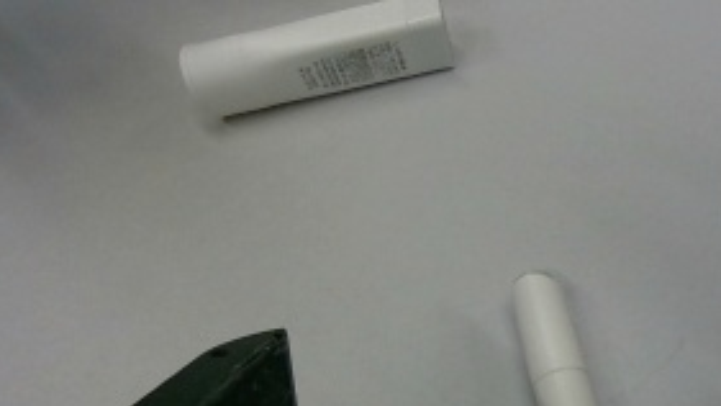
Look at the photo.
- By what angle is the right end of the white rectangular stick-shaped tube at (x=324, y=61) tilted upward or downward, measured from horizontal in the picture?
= 10° upward
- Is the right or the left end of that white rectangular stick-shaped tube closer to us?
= the right end
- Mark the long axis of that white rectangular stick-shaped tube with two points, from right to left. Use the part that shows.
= (x=452, y=39) and (x=184, y=87)
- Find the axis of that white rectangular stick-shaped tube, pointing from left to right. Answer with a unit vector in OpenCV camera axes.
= (0.96, -0.19, -0.22)
